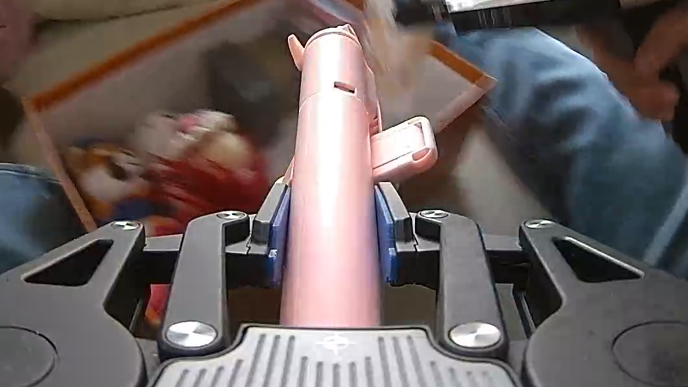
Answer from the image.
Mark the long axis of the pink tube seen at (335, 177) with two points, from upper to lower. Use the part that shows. (339, 25) and (330, 327)
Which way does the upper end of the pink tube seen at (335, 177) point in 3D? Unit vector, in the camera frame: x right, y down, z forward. x=0.01, y=-0.79, z=0.61
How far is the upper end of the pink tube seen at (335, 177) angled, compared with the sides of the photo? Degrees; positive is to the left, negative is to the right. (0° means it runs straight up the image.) -2
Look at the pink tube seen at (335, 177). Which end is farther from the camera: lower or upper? the upper end
